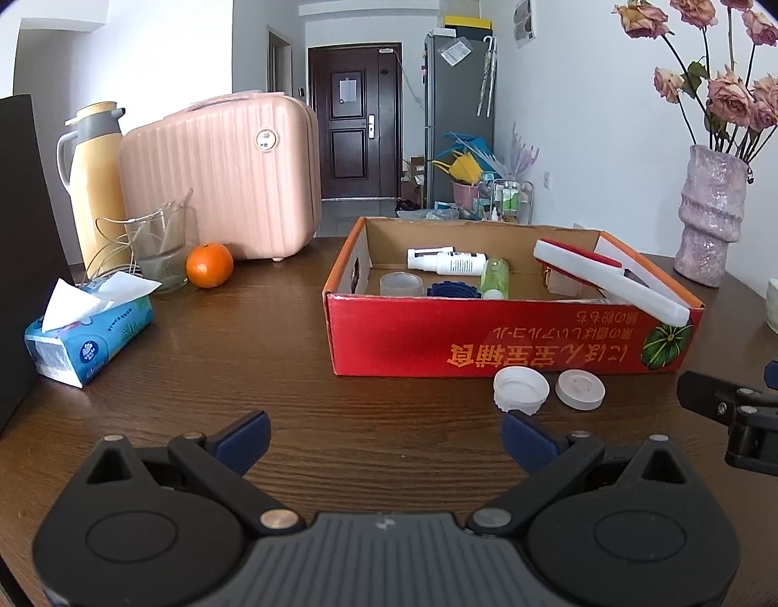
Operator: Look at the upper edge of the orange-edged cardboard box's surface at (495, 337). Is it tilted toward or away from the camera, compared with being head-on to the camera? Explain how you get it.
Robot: Normal (right, down, forward): [-0.04, 0.49, -0.87]
Result: Toward
